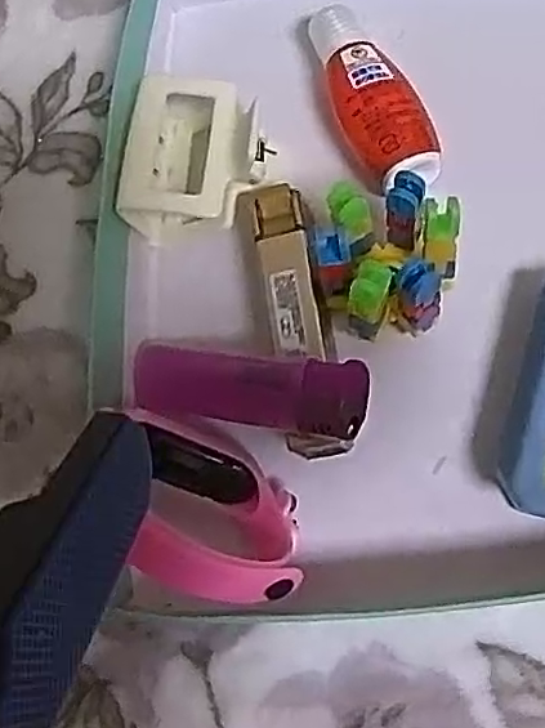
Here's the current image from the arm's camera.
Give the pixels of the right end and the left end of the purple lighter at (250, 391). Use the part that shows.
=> (368, 407) and (132, 372)
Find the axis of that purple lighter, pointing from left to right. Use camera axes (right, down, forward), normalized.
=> (0.77, 0.09, -0.63)
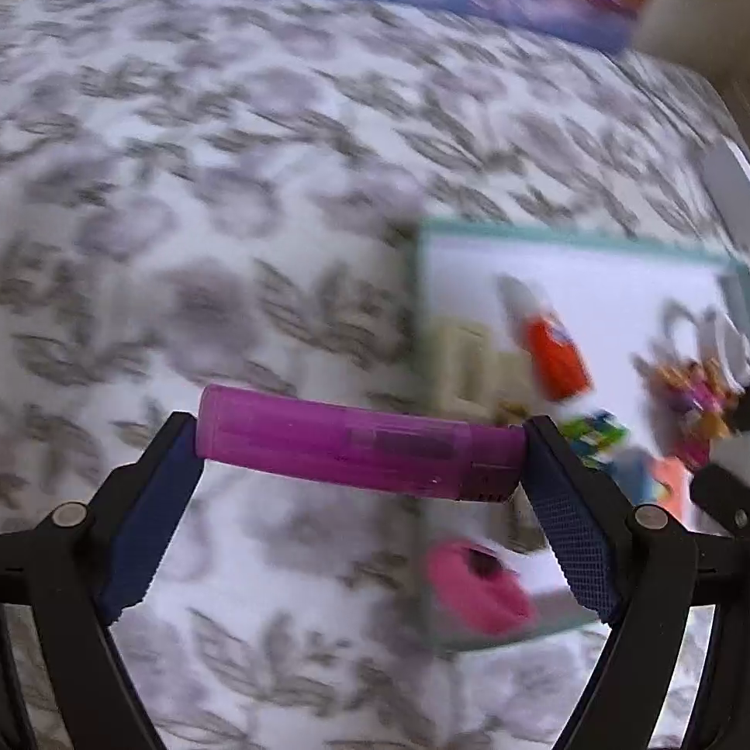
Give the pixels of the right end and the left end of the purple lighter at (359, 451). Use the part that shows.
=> (524, 468) and (195, 421)
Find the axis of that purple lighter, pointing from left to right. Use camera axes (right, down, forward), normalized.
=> (0.99, 0.15, 0.06)
